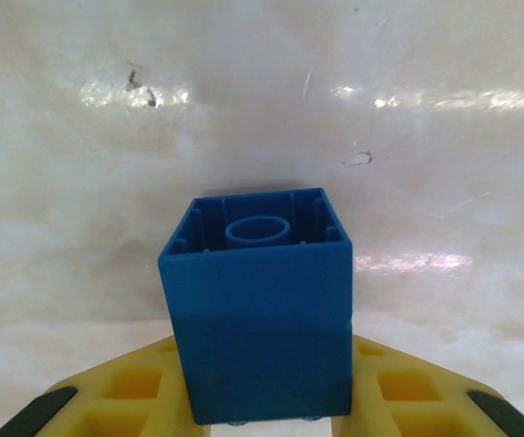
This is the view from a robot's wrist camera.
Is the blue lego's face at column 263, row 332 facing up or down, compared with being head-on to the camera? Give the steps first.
Normal (right, down, forward): [-0.02, 0.33, -0.94]
Result: Down.
